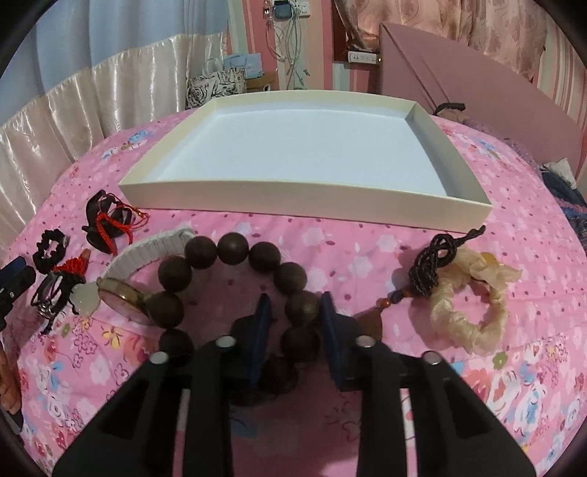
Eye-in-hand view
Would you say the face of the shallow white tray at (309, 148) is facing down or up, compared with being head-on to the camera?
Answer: Up.
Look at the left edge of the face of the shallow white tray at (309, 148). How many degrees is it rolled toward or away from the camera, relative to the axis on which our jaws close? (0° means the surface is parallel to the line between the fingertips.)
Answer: 4 deg away.
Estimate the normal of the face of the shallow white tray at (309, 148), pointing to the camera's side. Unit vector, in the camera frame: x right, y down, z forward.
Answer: [-0.06, -0.61, -0.79]
